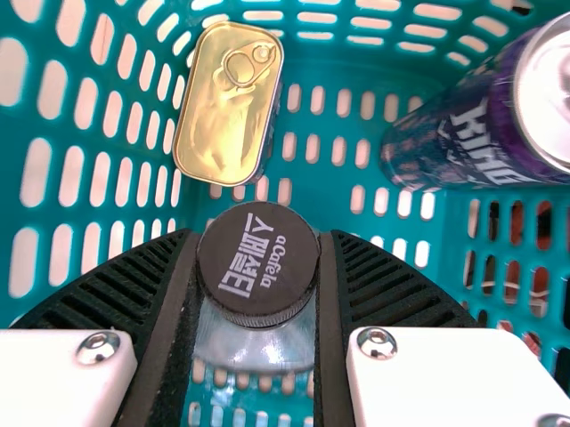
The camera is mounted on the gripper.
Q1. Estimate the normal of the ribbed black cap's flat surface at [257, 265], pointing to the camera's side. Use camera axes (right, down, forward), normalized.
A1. [0.02, -0.39, -0.92]

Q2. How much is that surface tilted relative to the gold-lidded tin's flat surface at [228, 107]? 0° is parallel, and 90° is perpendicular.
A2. 25 deg.

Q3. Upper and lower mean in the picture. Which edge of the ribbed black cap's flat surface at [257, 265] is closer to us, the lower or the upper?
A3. Lower.

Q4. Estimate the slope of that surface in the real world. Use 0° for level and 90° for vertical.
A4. 26 deg.

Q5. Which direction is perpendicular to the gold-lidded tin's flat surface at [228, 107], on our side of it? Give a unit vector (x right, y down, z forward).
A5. [-0.04, 0.04, -1.00]

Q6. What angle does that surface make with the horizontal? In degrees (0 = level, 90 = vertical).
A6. 1 deg.

